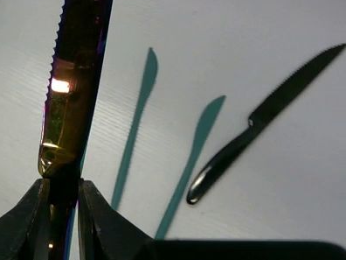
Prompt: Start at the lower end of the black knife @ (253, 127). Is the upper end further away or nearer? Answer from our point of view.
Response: further away

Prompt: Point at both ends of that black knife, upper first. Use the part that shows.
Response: (338, 39) and (184, 200)

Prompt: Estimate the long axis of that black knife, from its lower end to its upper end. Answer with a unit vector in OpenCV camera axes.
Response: [0.66, -0.71, 0.25]

